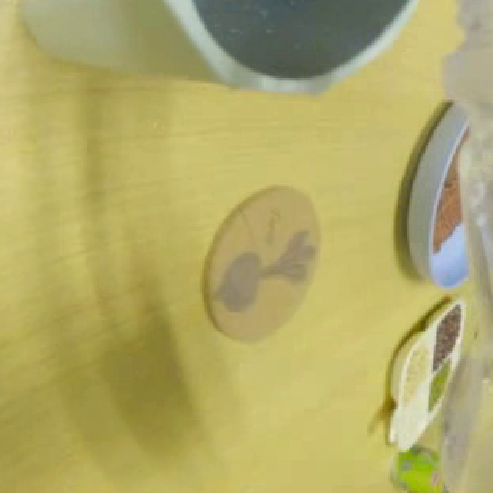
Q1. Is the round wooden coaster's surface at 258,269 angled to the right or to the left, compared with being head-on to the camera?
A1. Right.

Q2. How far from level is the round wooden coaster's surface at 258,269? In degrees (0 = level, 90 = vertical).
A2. 2 degrees.

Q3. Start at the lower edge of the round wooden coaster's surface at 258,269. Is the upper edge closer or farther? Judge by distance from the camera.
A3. Closer.

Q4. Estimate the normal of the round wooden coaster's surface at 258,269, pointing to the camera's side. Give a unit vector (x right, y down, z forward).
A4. x=0.71, y=0.30, z=-0.64

